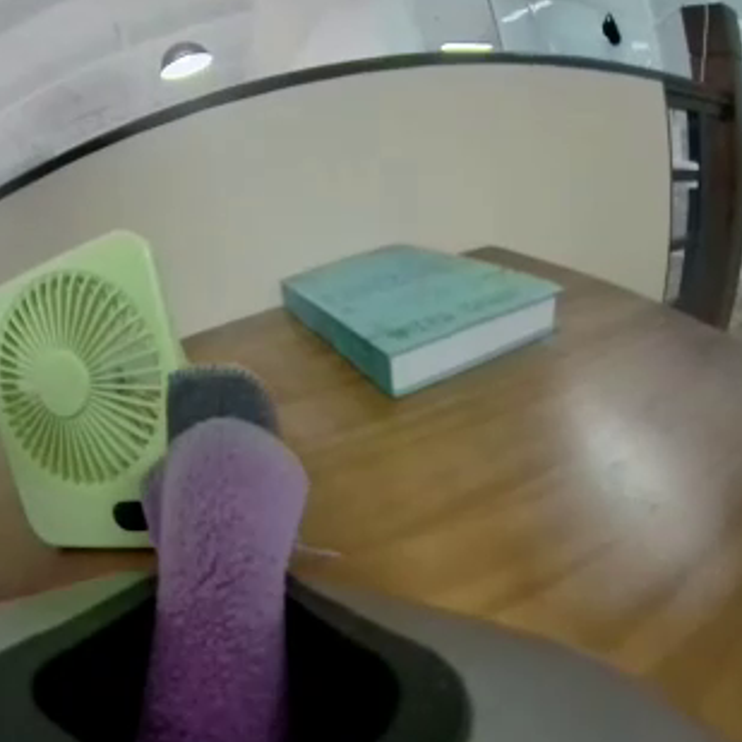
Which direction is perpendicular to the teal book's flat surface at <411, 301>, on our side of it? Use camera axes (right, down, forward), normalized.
[-0.12, -0.84, -0.52]
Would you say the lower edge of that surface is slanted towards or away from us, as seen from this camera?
towards
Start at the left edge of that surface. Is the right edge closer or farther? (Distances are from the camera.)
closer
